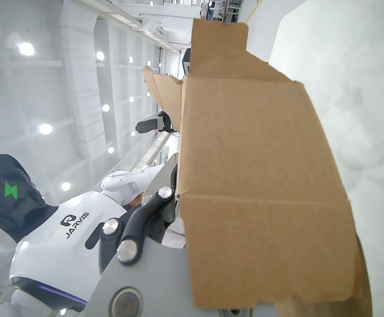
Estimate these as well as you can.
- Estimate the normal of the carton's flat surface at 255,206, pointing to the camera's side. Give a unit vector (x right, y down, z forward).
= (-0.01, -0.39, -0.92)
